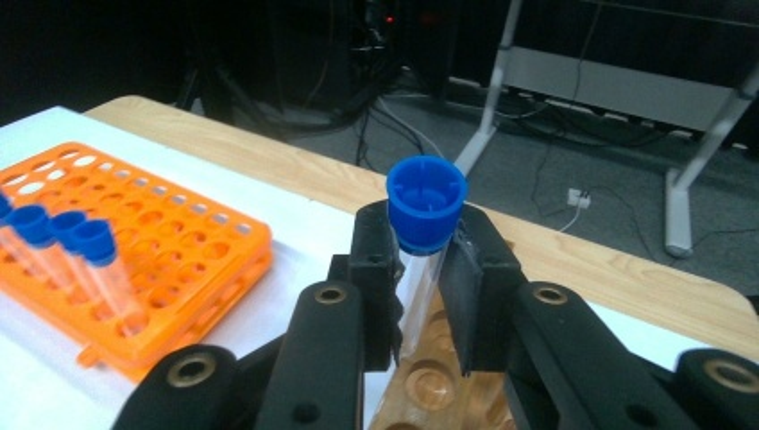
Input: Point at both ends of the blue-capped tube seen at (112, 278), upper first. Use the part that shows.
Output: (84, 222) and (139, 333)
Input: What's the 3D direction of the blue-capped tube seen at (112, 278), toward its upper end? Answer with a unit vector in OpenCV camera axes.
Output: (0.14, -0.74, -0.66)
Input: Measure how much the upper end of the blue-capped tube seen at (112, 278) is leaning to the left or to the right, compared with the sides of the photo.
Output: To the left by 26 deg.
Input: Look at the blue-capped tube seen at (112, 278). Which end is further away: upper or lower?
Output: The lower end.
